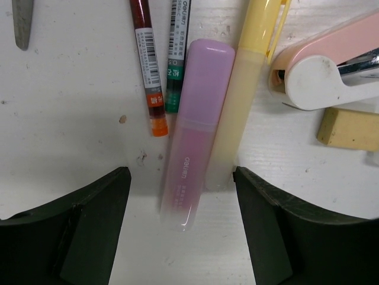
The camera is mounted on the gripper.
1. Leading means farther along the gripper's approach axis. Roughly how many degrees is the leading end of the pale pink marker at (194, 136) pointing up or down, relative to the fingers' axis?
61° up
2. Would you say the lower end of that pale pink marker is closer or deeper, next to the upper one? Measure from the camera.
Deeper
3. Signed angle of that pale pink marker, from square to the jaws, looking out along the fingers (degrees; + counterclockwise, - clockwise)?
-14
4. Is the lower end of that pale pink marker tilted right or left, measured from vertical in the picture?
Left
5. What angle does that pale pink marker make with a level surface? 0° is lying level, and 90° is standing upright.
3°
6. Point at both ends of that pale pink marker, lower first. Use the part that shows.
(173, 229) and (215, 40)
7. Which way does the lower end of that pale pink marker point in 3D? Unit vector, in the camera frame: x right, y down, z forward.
(-0.20, 0.91, 0.36)
